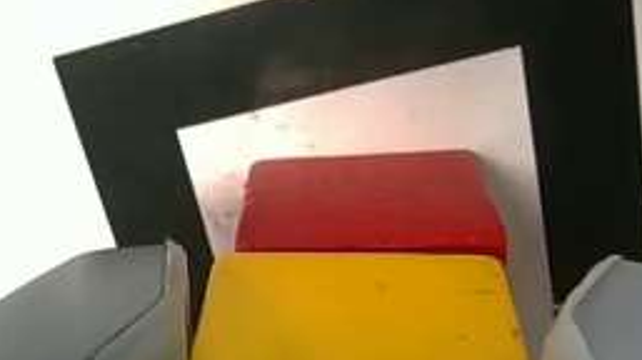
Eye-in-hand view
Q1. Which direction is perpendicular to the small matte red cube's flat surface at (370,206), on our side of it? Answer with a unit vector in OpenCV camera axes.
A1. x=-0.04, y=-0.95, z=-0.32

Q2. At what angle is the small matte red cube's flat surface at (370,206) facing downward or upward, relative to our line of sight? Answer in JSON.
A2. {"direction": "up", "degrees": 70}

